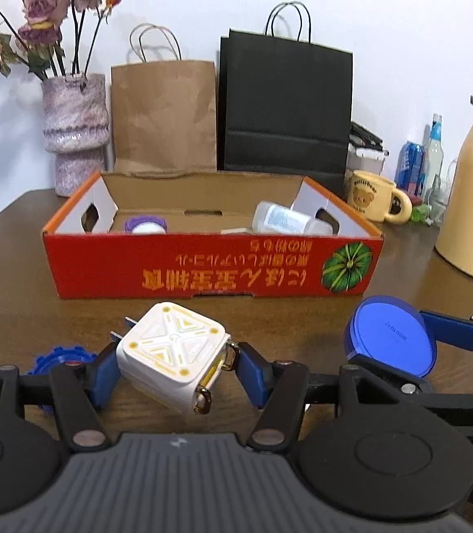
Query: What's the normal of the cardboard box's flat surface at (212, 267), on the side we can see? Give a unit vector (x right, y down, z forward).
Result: [0.17, 0.56, -0.81]
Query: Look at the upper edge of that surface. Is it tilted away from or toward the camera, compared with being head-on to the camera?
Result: toward the camera
